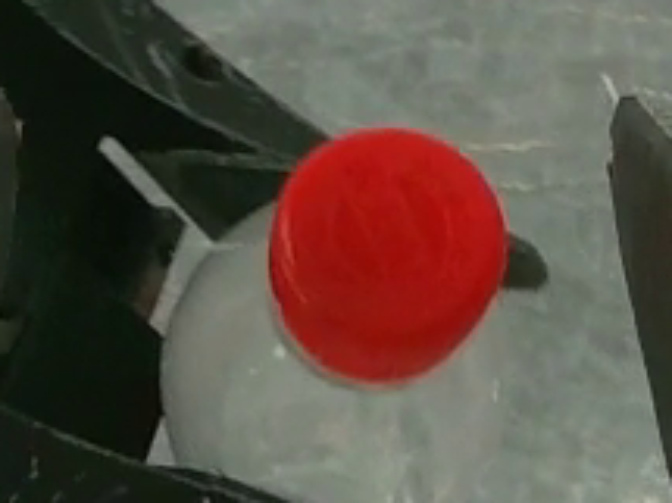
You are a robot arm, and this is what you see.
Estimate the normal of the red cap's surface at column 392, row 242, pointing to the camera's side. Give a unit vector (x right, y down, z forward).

[0.01, -0.26, -0.97]

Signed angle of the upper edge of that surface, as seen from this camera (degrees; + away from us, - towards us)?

15

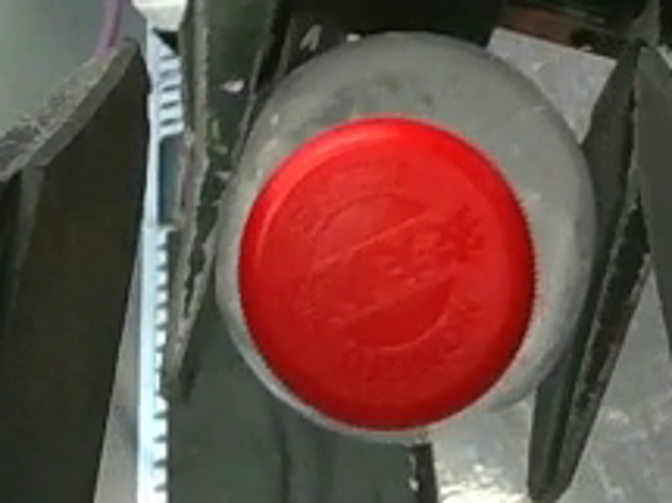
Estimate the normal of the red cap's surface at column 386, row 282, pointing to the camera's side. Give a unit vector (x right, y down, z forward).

[-0.09, 0.04, -0.99]

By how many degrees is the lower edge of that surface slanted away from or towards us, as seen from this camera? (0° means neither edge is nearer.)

4° away from us

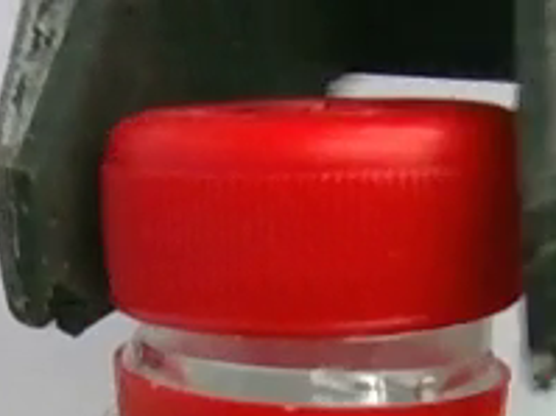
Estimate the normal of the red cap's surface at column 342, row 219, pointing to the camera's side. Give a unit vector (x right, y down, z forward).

[0.25, -0.12, -0.96]

